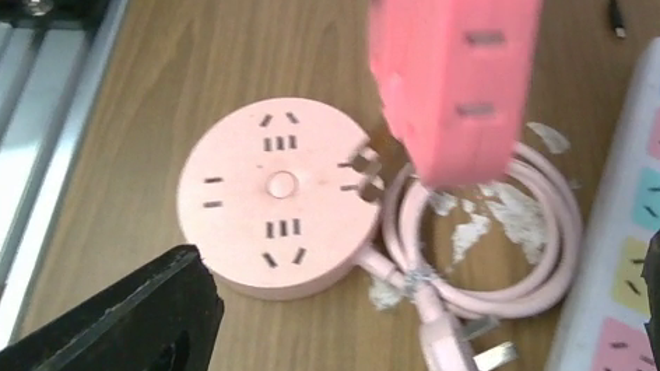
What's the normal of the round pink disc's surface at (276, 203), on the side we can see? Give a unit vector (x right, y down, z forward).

x=-0.07, y=-0.35, z=-0.93

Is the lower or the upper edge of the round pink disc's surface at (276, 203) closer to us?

the lower edge

